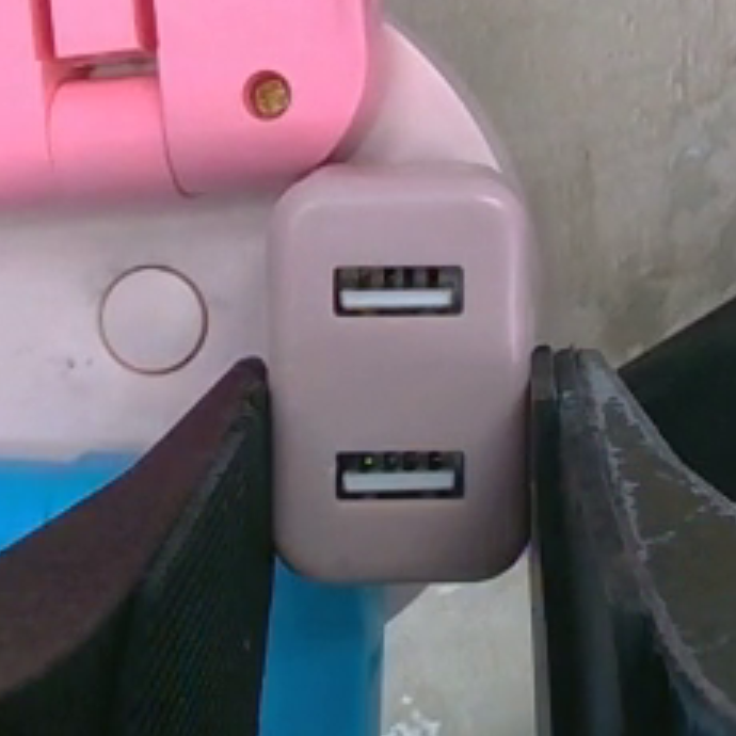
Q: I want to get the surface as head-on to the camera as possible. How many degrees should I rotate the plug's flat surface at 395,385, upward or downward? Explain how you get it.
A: Normal (right, down, forward): [-0.07, 0.18, -0.98]
Result: Turn it up by 11°.
